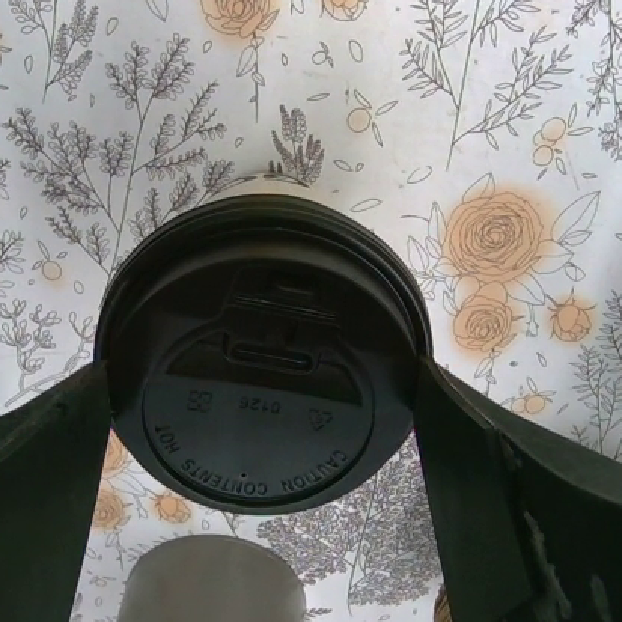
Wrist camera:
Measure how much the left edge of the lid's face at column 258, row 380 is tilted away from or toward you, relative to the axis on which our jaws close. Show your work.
Normal (right, down, forward): x=0.04, y=0.46, z=-0.89
Line between the fingertips: x=1.00, y=0.00, z=0.06
Result: Away by 1°
